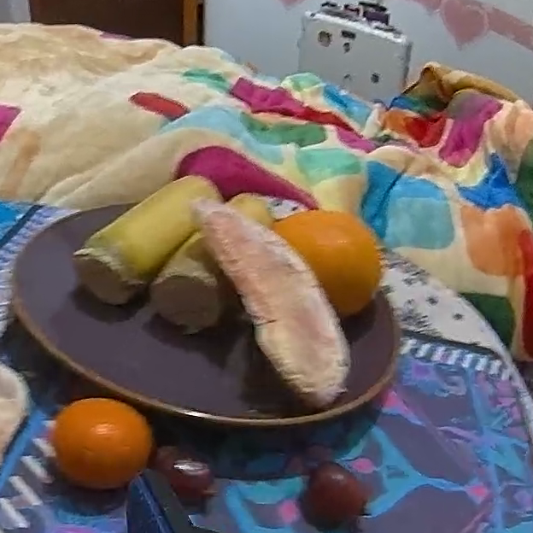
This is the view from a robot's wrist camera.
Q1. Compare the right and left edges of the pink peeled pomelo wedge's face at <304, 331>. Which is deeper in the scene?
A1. Right

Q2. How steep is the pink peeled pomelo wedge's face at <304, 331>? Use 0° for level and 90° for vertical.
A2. 20°

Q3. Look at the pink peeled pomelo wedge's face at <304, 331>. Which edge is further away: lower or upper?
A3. Upper

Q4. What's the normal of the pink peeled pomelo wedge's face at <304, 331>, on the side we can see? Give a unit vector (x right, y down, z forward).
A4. (0.49, -0.69, -0.53)

